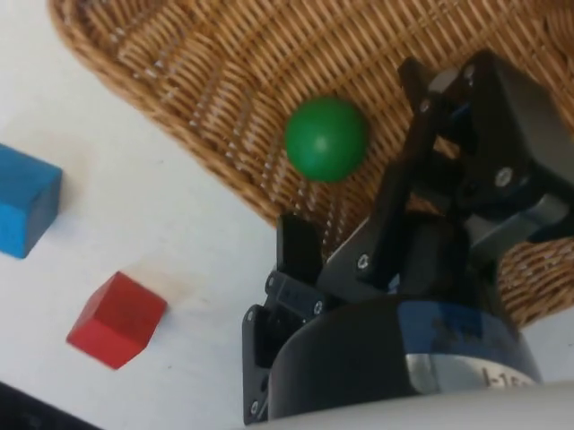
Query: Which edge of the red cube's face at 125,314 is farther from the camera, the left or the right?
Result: right
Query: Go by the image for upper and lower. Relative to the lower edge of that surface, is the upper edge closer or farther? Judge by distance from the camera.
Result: farther
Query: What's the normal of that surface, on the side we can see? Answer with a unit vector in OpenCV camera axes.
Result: (0.65, -0.52, -0.55)
